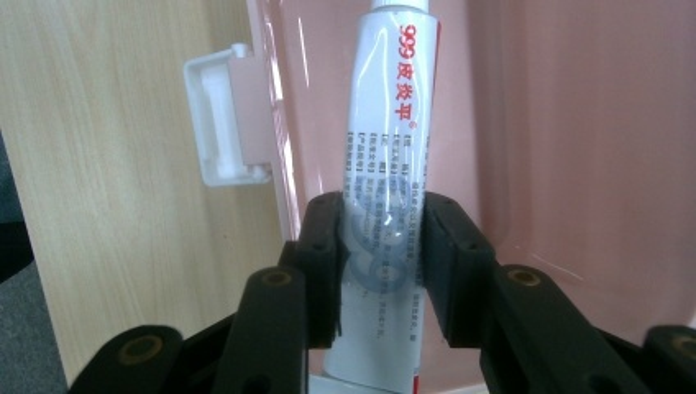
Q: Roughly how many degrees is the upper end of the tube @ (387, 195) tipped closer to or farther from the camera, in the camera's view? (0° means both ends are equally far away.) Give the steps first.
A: Ends: upper (392, 0); lower (381, 390)
Axis, lower to upper (right, down, forward): x=0.01, y=-0.99, z=-0.16
Result: 12 degrees closer to the camera
